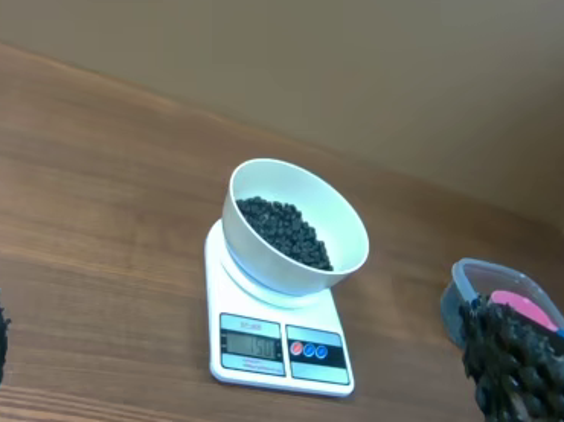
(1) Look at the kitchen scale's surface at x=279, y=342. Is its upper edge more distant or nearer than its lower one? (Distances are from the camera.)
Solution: More distant
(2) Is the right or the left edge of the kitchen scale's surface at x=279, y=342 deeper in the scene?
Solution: Right
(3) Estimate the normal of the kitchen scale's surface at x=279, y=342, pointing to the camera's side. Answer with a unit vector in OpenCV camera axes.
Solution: x=0.47, y=-0.61, z=-0.64
